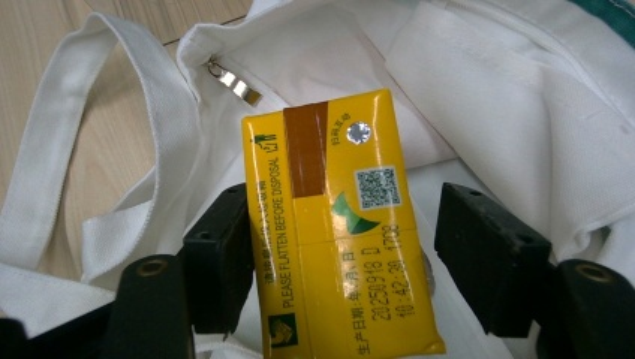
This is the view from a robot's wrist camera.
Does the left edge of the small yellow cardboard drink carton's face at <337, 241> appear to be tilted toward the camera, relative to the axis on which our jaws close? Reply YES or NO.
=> NO
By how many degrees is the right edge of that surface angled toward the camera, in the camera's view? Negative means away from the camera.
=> 5
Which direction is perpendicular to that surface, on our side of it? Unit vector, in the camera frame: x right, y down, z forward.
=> [-0.14, -0.13, -0.98]
